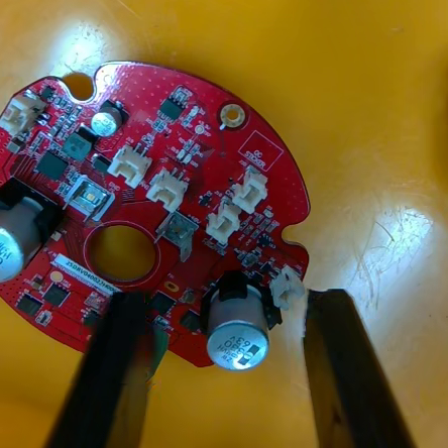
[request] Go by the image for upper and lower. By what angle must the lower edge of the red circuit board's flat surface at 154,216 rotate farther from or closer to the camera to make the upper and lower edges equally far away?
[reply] turn it 30° closer to the camera
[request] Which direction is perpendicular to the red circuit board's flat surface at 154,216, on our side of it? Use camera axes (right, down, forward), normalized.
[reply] x=0.00, y=0.51, z=-0.86
